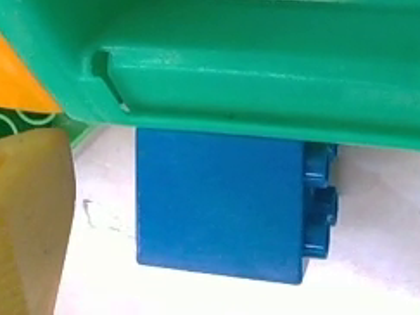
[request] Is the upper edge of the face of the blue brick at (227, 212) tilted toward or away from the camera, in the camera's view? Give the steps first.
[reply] Normal (right, down, forward): (-0.28, 0.34, -0.90)
Result: toward
